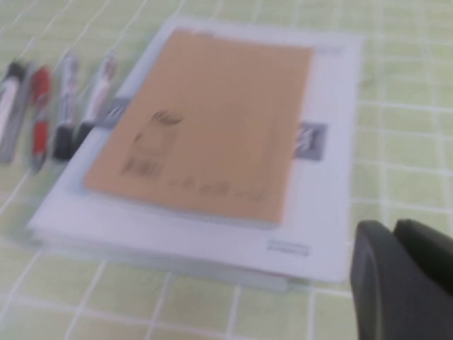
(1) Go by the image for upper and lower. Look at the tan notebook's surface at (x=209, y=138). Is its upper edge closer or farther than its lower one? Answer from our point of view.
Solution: Farther.
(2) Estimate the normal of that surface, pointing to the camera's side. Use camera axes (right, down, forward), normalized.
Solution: x=0.01, y=-0.67, z=-0.74
